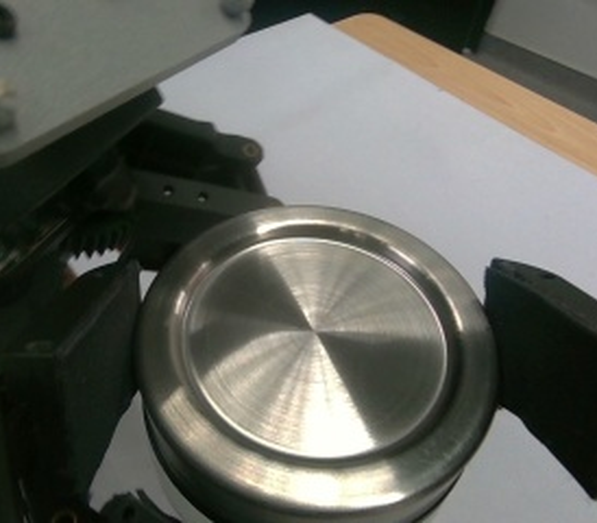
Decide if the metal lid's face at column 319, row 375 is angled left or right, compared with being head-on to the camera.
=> Right.
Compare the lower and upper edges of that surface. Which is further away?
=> The upper edge.
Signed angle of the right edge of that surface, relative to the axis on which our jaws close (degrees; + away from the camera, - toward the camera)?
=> 3
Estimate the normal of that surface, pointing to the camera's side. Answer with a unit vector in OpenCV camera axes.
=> (0.11, -0.60, -0.79)
